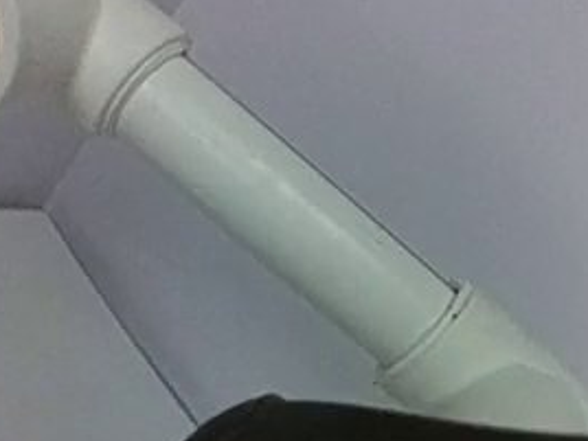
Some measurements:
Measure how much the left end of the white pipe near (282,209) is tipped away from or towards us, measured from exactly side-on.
2 degrees away.

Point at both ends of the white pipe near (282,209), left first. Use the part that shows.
(138,86) and (426,333)

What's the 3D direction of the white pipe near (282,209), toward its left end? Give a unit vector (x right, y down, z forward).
(-0.76, -0.65, 0.02)

